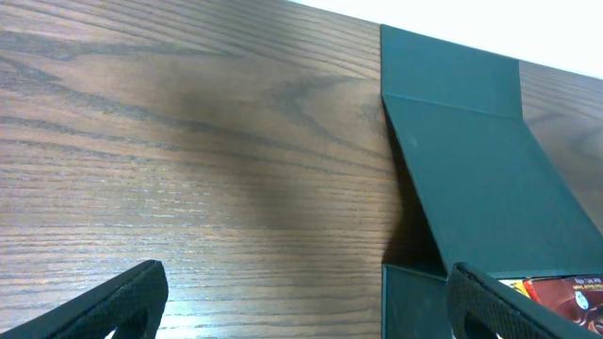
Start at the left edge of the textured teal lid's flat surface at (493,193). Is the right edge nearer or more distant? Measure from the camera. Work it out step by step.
Normal (right, down, forward): x=0.30, y=-0.58, z=-0.76
Result: More distant

